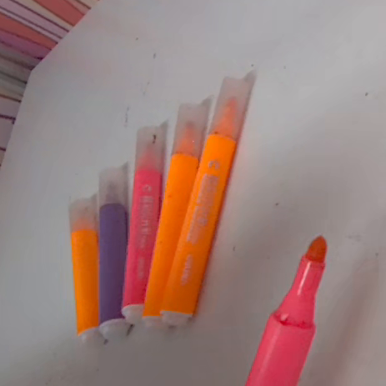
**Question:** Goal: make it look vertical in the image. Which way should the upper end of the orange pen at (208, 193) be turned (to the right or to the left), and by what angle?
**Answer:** Turn it 14 degrees left.

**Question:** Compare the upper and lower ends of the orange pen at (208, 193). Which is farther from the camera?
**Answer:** Upper.

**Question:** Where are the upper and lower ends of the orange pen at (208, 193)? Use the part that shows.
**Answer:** (239, 68) and (175, 324)

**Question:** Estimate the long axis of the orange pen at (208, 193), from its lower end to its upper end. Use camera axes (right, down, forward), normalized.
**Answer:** (0.23, -0.94, 0.26)

